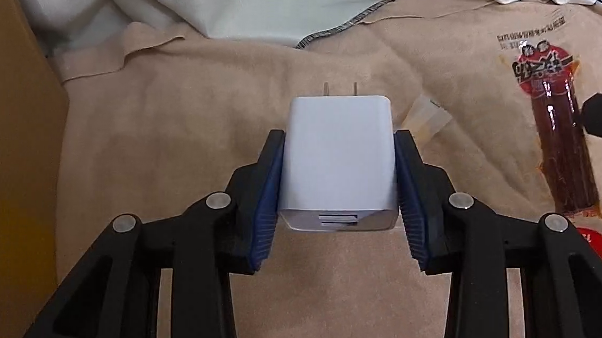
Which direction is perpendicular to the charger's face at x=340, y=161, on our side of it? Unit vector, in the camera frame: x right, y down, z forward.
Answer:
[-0.13, -0.38, -0.92]
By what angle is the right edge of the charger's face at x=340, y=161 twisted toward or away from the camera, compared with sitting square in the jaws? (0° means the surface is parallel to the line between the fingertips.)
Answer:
2 deg toward the camera.
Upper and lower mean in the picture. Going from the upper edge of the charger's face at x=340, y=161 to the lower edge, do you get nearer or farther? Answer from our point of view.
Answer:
Nearer.
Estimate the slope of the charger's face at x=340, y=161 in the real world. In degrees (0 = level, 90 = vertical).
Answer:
6 deg.
